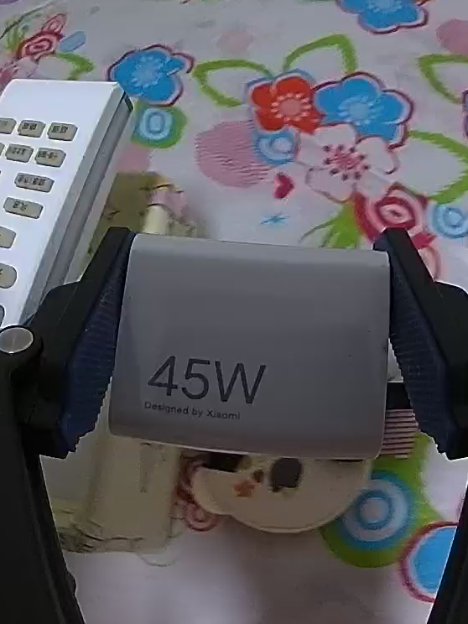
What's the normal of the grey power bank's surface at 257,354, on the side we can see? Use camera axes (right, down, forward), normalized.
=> [-0.13, -0.10, -0.99]
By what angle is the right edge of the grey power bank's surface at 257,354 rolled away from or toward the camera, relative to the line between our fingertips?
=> toward the camera by 6 deg
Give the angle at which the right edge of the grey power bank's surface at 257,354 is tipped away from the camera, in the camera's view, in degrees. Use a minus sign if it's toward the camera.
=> -5
